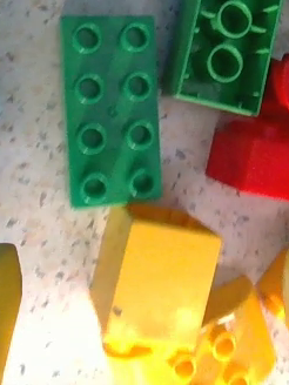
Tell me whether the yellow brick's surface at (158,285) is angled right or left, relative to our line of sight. right
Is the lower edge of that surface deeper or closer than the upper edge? deeper
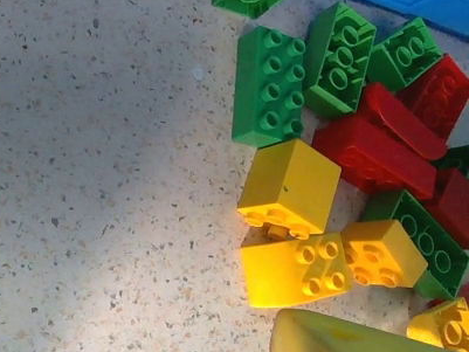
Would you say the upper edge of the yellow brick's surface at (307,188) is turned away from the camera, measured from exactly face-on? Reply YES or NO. YES
